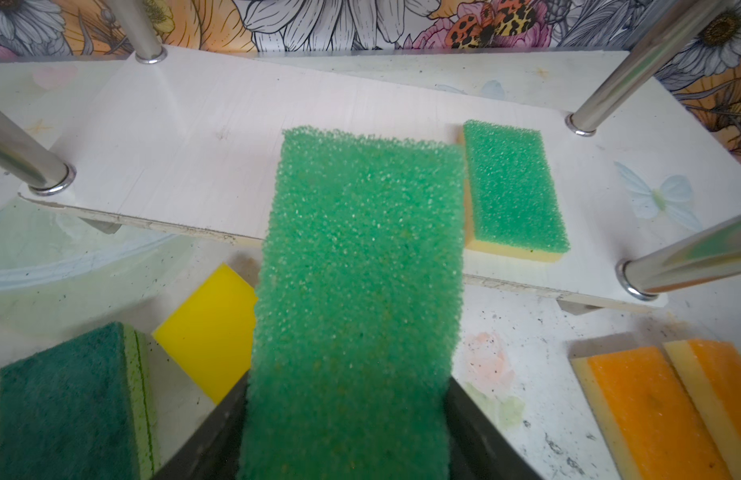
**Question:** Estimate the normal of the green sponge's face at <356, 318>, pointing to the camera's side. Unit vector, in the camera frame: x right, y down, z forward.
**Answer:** [0.13, -0.20, -0.97]

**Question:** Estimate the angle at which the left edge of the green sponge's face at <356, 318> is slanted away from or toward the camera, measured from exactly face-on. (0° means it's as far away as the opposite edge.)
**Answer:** 5° toward

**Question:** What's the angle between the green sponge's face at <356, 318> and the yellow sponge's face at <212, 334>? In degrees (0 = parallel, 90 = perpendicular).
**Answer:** 15°

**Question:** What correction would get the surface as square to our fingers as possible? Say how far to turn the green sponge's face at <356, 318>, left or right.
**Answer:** Turn it 3° left

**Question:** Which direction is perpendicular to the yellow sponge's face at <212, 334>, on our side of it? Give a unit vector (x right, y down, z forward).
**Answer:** [0.14, -0.45, -0.88]

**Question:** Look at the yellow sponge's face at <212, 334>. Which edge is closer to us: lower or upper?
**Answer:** Lower

